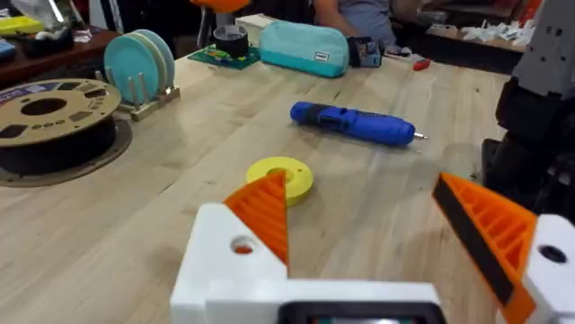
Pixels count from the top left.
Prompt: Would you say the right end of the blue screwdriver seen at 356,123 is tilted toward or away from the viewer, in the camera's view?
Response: Toward the viewer.

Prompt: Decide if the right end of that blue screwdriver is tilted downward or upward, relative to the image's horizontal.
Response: Downward.

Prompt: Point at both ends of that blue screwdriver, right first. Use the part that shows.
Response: 427,138 and 291,109

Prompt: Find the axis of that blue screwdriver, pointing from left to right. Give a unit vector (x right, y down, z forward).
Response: (0.91, 0.25, -0.33)

